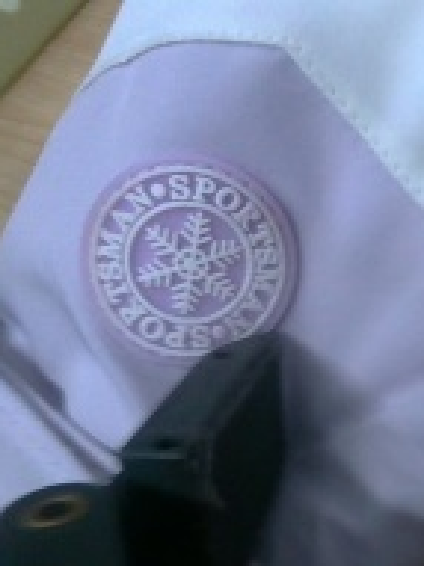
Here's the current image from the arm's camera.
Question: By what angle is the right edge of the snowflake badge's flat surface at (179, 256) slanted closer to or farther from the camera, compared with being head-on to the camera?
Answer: closer to the camera by 19°

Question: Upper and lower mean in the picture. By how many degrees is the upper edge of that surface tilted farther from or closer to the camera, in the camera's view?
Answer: farther from the camera by 3°

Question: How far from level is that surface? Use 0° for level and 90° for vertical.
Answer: 37°

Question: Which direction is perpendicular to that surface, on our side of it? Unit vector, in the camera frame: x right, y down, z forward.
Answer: (-0.28, -0.02, -0.96)

